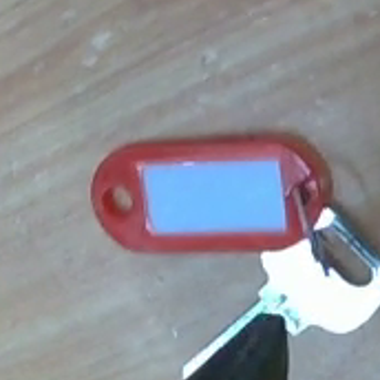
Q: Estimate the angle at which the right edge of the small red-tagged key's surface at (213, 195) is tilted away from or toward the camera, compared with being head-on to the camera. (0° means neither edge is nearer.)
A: 25 deg toward the camera.
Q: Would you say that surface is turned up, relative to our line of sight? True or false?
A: False.
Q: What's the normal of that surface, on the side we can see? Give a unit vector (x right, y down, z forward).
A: x=-0.42, y=0.27, z=-0.87
